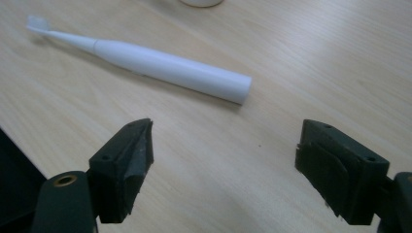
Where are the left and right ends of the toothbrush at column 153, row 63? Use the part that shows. column 26, row 25 and column 248, row 92
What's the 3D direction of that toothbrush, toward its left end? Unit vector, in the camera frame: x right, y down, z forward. [-0.94, -0.31, 0.14]
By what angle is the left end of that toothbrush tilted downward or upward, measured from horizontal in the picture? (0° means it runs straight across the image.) 17 deg up
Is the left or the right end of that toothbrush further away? Left
